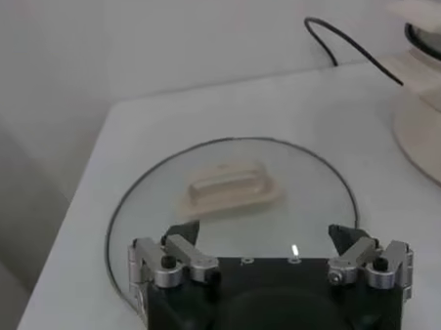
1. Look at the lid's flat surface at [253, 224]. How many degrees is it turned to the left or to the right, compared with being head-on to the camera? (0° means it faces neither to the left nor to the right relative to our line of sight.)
left by 6 deg
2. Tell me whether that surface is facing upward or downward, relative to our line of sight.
up
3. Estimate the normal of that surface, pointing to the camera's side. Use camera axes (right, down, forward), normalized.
(-0.15, -0.75, -0.64)
